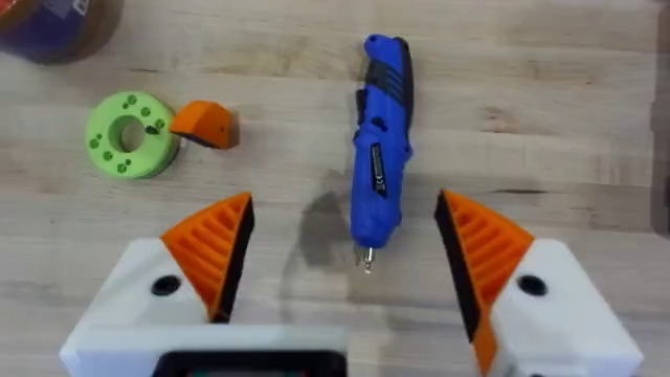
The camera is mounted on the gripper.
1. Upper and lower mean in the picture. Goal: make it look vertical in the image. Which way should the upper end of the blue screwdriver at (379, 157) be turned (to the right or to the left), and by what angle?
turn it to the left by 7 degrees
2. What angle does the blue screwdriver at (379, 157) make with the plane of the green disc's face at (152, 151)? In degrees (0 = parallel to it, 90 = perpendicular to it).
3 degrees
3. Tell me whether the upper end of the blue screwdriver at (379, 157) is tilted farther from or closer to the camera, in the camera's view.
farther from the camera
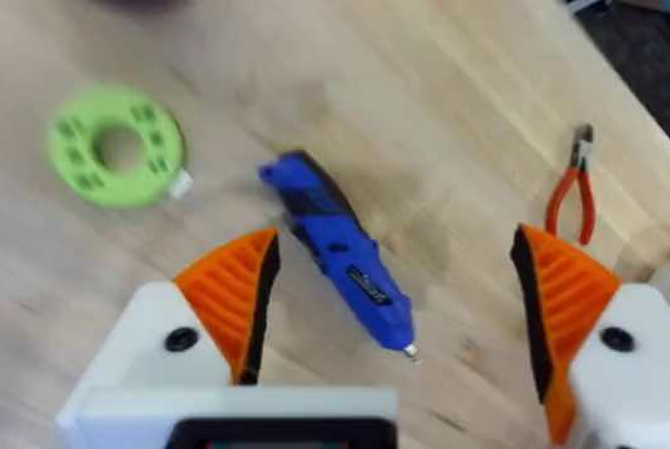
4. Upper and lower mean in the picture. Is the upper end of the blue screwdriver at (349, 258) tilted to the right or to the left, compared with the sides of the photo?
to the left
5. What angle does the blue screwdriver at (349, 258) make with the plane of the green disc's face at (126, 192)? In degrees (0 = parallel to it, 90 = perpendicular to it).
3 degrees
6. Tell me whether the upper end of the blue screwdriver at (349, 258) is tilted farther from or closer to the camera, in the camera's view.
closer to the camera
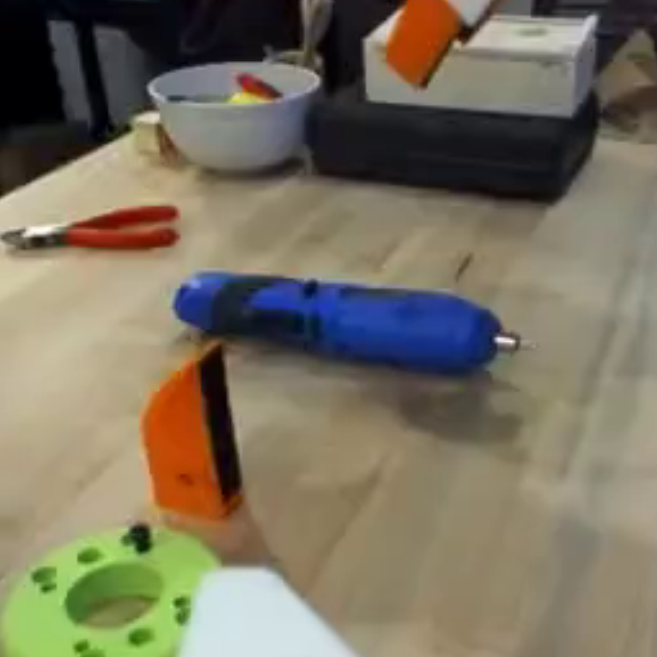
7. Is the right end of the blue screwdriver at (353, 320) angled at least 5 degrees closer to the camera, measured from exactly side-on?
yes
